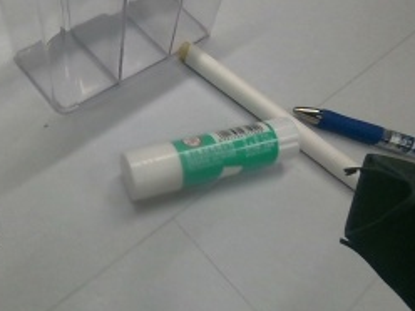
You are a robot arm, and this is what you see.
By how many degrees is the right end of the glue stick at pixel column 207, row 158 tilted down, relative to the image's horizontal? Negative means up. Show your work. Ends: right column 298, row 135; left column 123, row 179
Result: -14
